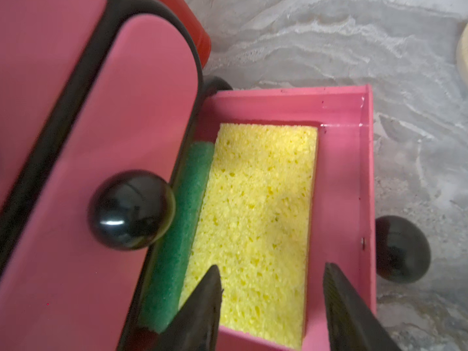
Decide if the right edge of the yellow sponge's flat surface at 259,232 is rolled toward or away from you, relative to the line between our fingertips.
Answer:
Toward
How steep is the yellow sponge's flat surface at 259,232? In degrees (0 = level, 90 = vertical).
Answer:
7°
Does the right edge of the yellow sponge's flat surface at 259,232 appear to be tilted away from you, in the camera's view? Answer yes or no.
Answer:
No
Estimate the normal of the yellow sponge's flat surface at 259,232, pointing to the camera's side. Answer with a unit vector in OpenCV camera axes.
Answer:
[-0.39, -0.24, -0.89]
